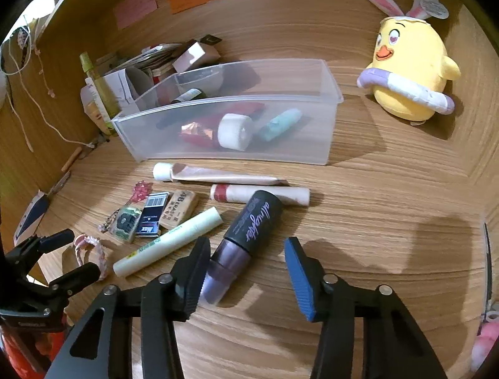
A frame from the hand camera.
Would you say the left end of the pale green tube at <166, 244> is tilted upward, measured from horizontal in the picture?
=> nope
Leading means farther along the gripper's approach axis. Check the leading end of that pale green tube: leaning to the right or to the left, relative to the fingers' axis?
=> to the right
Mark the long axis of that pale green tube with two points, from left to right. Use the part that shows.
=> <114, 273> and <219, 213>
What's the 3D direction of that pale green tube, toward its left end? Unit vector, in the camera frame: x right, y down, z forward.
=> x=-0.84, y=0.48, z=-0.24
